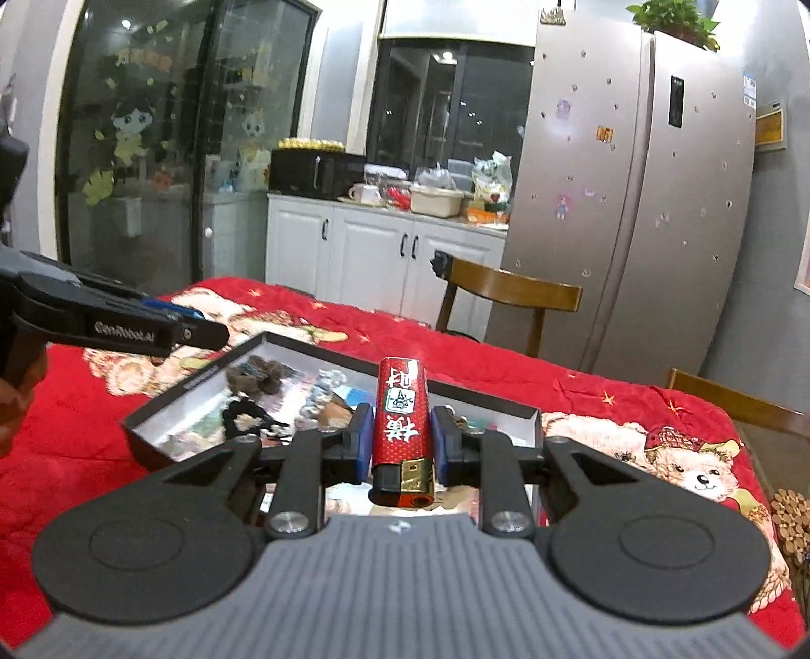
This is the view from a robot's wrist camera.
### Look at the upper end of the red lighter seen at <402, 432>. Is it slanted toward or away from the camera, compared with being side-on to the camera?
away

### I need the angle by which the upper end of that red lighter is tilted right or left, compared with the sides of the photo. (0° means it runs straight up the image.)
left by 2 degrees

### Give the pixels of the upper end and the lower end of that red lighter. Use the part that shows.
<400, 357> and <404, 508>

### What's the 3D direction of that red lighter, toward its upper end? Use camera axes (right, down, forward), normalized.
x=-0.03, y=-0.57, z=0.82

